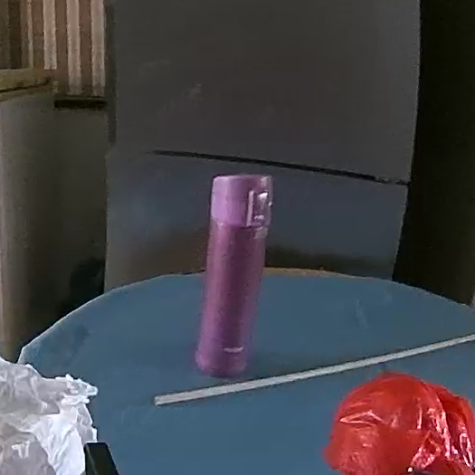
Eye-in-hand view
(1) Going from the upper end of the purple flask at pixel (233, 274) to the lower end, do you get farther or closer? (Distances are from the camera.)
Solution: farther
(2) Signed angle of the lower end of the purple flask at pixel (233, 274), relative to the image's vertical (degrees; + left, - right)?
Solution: 7
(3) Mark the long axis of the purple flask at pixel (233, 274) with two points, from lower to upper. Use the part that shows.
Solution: (218, 376) and (243, 172)
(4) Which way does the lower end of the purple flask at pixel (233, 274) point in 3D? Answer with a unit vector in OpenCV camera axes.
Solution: (-0.11, 0.94, 0.33)
